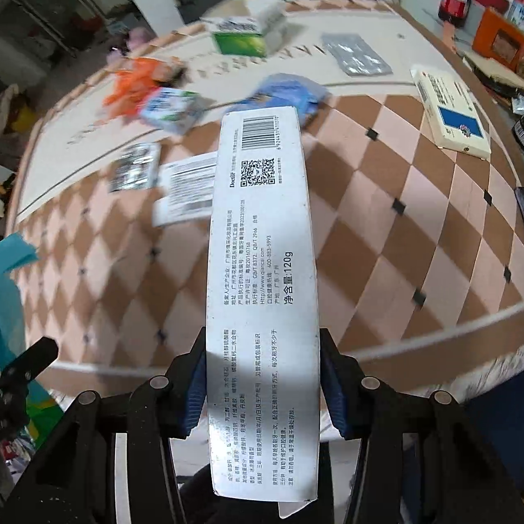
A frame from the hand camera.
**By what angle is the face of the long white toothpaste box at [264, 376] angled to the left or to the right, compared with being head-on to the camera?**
8° left.

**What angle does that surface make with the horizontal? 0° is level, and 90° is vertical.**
10°.

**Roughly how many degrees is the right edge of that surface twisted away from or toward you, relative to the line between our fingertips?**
8° toward.

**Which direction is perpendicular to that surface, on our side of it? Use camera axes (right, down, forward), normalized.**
(-0.15, -0.32, -0.94)

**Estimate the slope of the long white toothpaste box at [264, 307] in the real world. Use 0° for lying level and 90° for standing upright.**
7°.

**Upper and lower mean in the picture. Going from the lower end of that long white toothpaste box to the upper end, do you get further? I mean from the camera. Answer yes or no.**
Yes.

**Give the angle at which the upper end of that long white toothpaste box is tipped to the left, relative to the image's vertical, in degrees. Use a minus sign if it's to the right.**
1

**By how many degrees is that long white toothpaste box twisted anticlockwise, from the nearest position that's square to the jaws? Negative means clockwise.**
2

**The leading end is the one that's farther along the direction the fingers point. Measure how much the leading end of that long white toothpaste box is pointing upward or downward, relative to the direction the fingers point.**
60° up.

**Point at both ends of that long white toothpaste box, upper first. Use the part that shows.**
[259, 107] and [269, 504]

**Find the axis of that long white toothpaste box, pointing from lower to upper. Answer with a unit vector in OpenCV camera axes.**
(-0.02, -0.96, 0.29)

